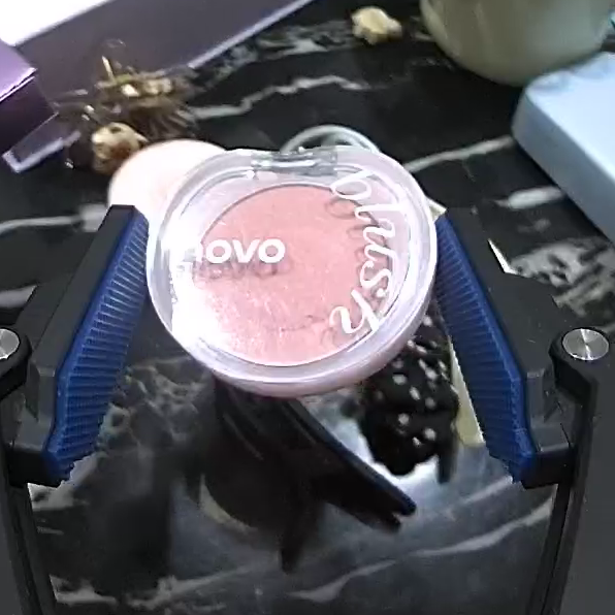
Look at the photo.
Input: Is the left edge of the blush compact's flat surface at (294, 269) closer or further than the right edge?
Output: further
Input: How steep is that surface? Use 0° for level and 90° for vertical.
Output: 14°
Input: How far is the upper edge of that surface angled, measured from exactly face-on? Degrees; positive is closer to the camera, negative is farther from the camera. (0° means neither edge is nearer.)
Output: -22
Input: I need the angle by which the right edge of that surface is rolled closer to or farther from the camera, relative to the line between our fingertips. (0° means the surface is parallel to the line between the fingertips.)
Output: closer by 8°
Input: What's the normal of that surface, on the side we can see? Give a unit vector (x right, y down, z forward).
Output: (-0.12, -0.32, -0.94)
